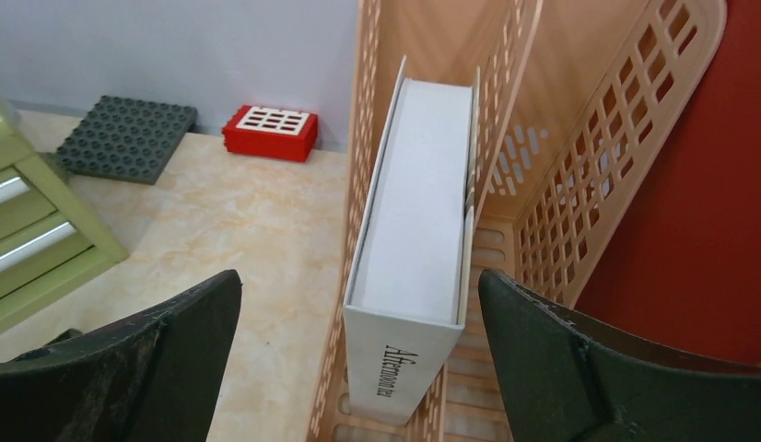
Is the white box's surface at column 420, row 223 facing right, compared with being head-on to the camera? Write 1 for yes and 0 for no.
1
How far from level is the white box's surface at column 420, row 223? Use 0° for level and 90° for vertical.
3°
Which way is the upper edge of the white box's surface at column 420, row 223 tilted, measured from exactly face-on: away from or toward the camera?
away from the camera
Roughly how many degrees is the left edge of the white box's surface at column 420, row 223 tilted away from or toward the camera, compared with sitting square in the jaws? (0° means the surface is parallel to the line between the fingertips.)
3° toward the camera
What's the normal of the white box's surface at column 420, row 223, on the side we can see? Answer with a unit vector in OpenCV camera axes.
[0.09, -0.54, -0.84]
